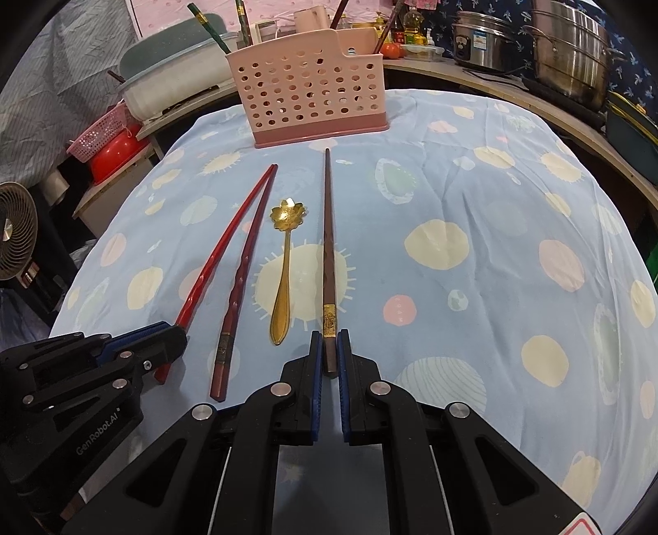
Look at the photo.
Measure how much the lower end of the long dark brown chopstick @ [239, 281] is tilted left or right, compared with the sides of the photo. left by 14°
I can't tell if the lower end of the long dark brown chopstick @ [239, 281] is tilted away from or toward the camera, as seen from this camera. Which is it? toward
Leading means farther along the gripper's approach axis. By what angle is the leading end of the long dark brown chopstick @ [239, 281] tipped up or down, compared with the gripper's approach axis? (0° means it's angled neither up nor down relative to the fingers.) up by 37°
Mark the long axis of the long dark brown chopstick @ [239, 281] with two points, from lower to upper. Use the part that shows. [217, 401] and [276, 164]
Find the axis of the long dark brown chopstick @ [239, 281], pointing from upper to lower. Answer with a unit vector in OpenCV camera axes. (0.00, 0.76, -0.65)
